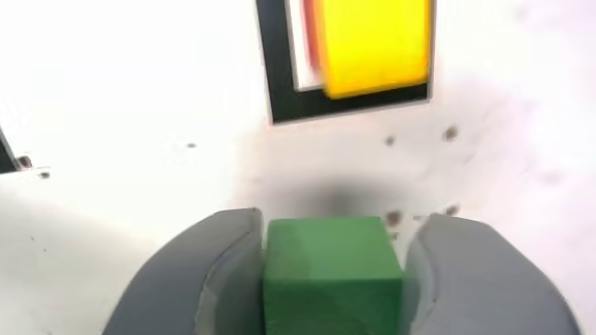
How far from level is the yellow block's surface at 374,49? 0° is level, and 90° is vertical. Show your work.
Normal (right, down, forward): [0.01, 0.49, -0.87]
Up: [0.08, 0.32, -0.95]
Result: 12°
